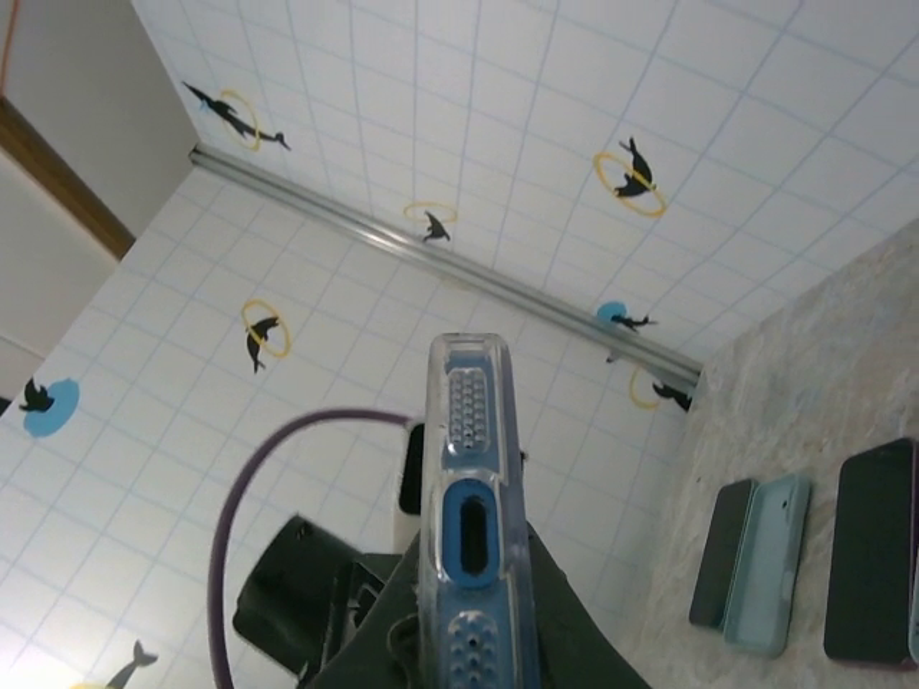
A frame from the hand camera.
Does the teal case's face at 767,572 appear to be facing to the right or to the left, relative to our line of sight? To the left.
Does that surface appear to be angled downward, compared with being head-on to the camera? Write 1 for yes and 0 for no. 0
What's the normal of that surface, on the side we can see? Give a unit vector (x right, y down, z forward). [-0.91, -0.40, 0.12]
